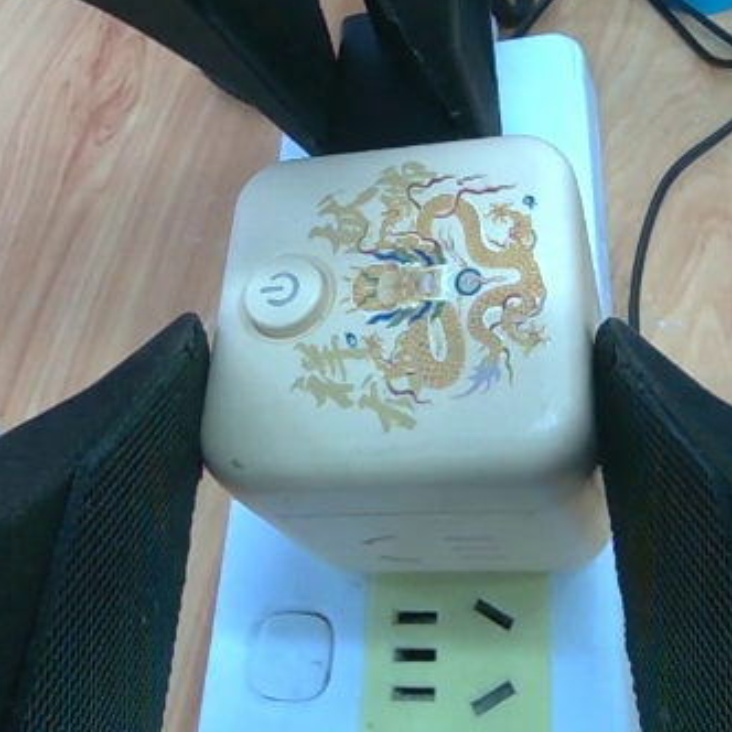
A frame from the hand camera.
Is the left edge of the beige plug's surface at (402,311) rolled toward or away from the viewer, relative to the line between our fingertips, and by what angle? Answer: Away from the viewer by 12 degrees
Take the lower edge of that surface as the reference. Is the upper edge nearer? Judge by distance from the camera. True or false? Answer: False
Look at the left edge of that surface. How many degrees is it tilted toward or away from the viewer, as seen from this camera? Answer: Away from the viewer by 14 degrees
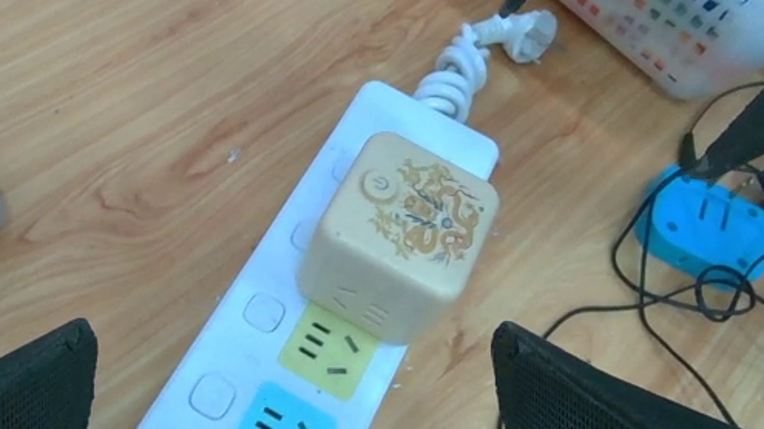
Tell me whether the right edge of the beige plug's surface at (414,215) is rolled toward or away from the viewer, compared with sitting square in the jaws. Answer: Away from the viewer
